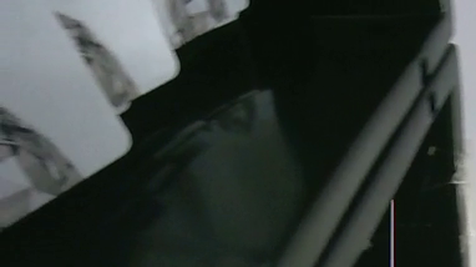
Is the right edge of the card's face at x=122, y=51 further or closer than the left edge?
Further.
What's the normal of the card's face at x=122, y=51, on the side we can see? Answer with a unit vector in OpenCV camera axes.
[0.84, -0.03, -0.54]
